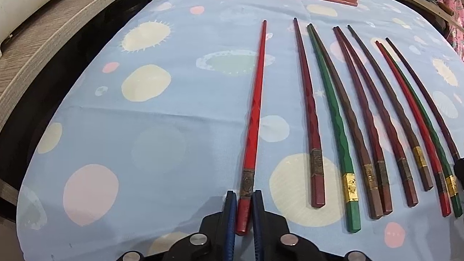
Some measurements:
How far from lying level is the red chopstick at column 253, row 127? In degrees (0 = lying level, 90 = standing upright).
0°
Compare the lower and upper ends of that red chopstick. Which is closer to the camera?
the lower end
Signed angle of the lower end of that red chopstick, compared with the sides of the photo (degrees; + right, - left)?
-6
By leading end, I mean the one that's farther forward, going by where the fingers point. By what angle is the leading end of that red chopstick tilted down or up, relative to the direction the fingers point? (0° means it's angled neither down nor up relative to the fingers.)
up by 42°
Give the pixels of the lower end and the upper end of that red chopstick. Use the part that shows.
column 240, row 235 and column 265, row 20
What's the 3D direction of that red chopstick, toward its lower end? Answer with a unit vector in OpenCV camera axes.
(-0.15, 0.81, -0.57)
